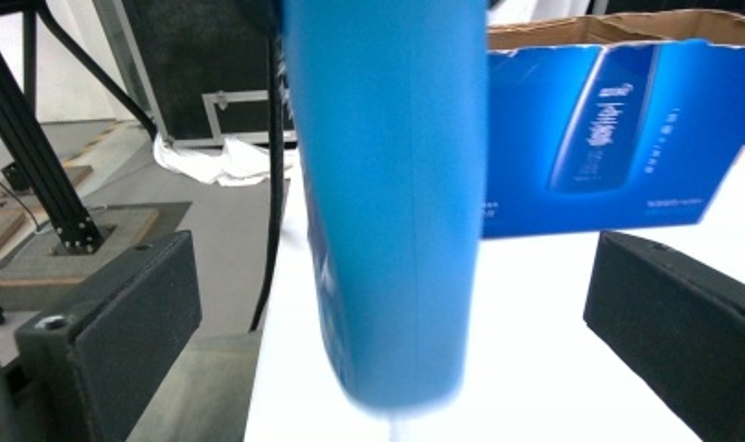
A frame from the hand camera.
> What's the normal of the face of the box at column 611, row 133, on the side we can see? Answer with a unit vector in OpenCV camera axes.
x=0.05, y=0.59, z=-0.81
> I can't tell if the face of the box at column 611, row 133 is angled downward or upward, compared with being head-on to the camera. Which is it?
Downward
